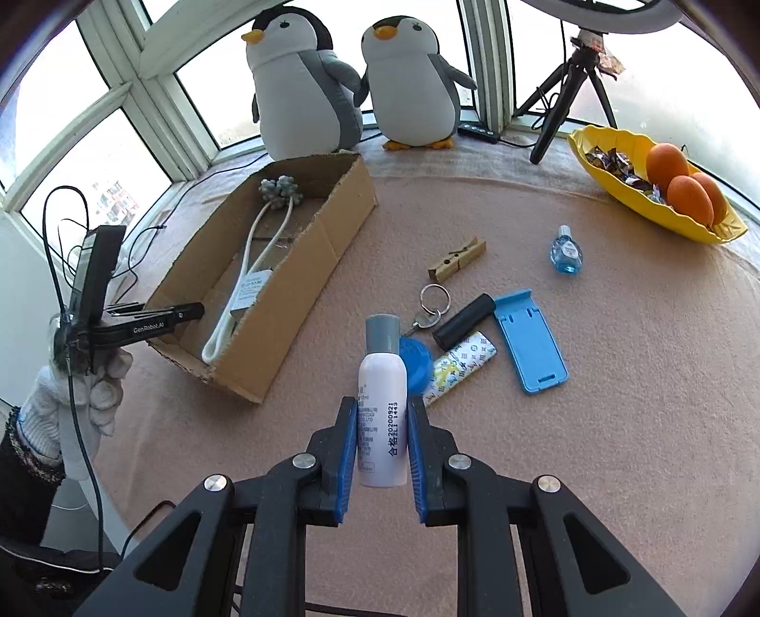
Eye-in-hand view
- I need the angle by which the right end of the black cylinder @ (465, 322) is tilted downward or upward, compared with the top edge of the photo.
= 39 degrees up
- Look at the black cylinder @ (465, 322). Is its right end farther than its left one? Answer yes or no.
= Yes
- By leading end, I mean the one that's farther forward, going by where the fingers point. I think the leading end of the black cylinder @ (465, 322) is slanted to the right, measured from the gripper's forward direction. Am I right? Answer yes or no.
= Yes
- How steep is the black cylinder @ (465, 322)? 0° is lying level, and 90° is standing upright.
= 0 degrees
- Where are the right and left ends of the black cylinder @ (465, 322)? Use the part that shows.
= (493, 299) and (436, 345)
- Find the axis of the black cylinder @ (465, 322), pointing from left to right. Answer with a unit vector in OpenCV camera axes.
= (0.80, -0.58, 0.16)
